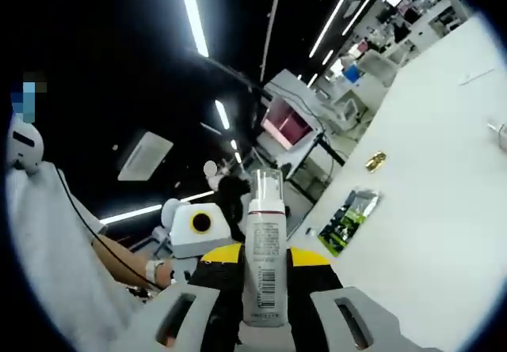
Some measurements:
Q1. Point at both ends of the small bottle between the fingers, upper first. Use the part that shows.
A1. (266, 169) and (266, 327)

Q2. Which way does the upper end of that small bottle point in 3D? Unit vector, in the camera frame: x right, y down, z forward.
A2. (0.04, -0.80, 0.60)

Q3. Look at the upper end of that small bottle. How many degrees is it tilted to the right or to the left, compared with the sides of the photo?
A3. 0°.

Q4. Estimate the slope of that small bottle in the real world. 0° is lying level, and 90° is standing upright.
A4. 30°.

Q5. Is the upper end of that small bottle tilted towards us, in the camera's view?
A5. Nope.

